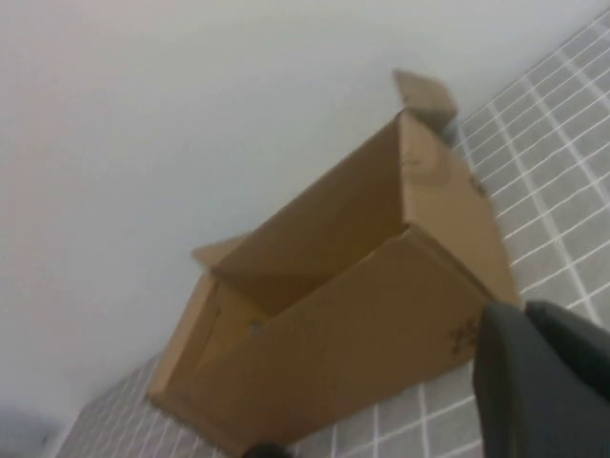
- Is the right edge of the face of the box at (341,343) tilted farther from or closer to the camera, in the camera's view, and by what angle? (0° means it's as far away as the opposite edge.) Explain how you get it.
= Normal (right, down, forward): x=-0.08, y=0.61, z=-0.79
Result: closer by 3 degrees
